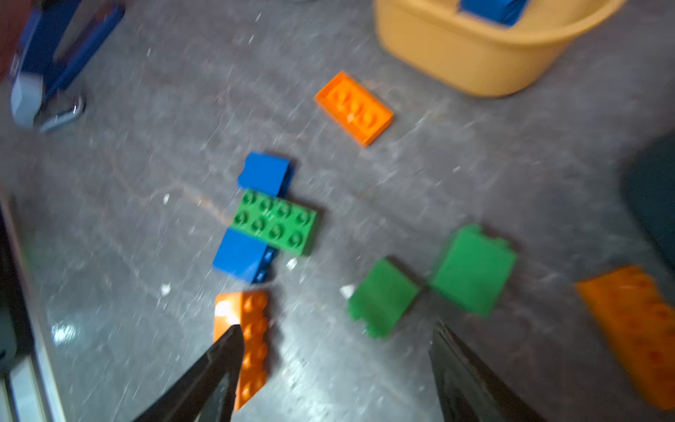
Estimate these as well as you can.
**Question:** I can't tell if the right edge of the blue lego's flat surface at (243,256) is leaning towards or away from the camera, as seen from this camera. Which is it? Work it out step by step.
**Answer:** Normal (right, down, forward): (-0.17, -0.23, -0.96)
Result: towards the camera

